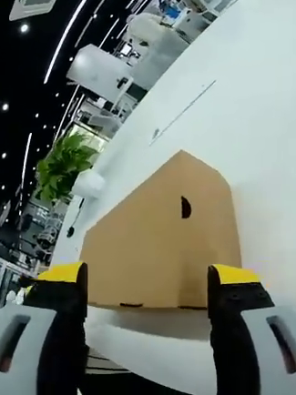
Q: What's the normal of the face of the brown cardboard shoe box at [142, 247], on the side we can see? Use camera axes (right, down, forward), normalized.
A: (-0.82, -0.39, -0.42)
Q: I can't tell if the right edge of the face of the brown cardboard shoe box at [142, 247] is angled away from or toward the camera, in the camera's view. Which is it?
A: toward
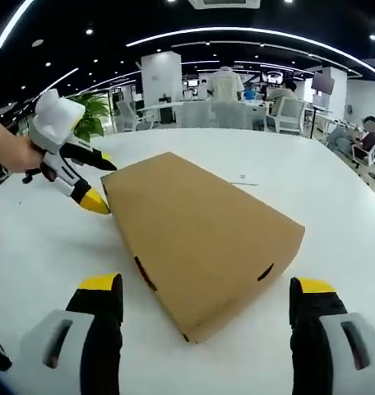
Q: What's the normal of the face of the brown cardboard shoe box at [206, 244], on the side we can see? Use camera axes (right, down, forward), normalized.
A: (-0.08, -0.82, -0.56)
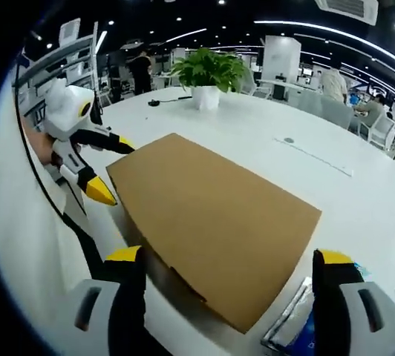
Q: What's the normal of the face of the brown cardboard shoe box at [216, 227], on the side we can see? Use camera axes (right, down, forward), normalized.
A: (-0.07, -0.76, -0.65)
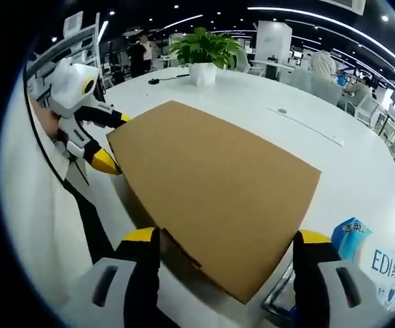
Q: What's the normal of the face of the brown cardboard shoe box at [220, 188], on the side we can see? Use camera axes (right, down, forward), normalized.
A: (-0.11, -0.68, -0.72)
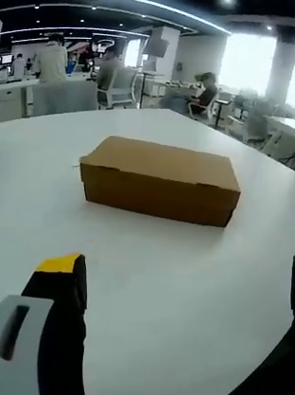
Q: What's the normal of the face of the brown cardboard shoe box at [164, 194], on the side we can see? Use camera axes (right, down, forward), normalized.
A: (-0.22, 0.62, -0.75)
